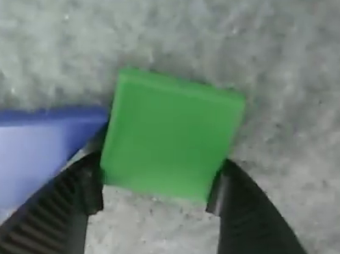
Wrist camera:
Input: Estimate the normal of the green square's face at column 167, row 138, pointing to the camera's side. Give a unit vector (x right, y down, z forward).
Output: x=-0.01, y=0.56, z=-0.83
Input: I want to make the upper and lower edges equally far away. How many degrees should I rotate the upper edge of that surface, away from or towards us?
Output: Turn it away from us by 35 degrees.
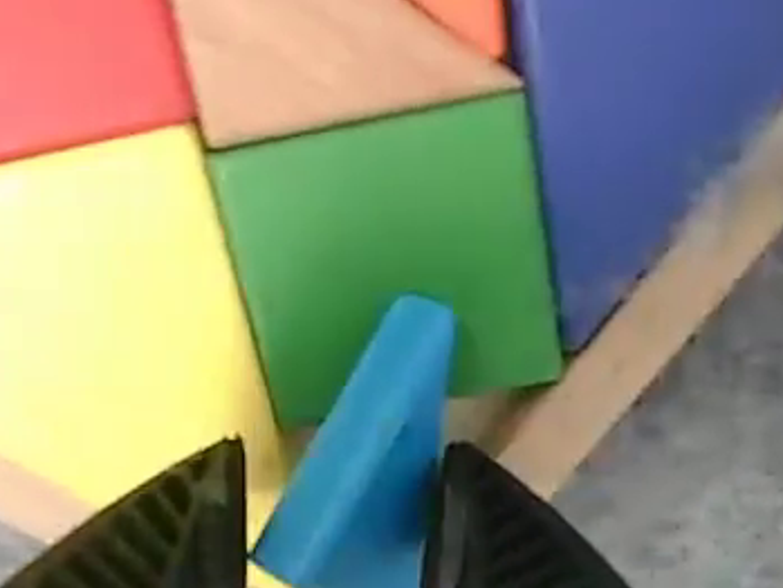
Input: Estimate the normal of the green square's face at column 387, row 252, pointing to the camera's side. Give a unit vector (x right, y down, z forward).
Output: x=0.03, y=0.33, z=-0.94
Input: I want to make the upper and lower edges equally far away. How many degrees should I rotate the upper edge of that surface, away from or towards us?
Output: Turn it away from us by 17 degrees.
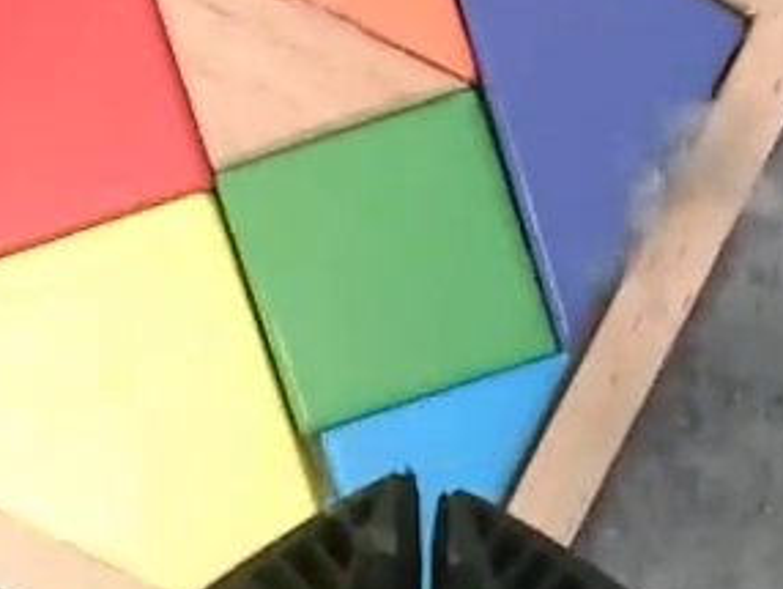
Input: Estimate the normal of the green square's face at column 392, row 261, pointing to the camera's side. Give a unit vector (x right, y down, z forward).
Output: x=-0.13, y=-0.06, z=-0.99
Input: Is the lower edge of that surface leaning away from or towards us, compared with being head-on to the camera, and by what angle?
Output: Towards us by 5 degrees.
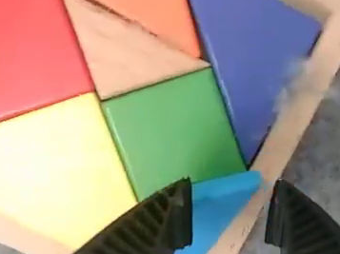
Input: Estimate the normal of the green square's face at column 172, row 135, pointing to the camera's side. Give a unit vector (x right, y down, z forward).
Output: x=-0.15, y=0.13, z=-0.98
